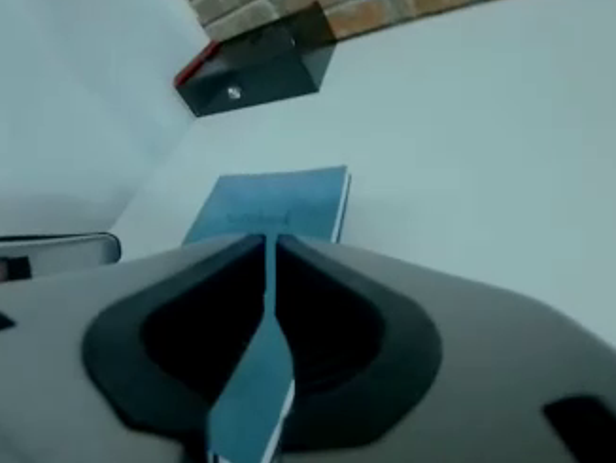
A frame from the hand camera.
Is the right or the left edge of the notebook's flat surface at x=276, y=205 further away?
The left edge.

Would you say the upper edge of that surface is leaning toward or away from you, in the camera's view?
Away from me.

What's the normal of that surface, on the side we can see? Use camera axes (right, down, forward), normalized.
x=-0.41, y=-0.50, z=-0.77

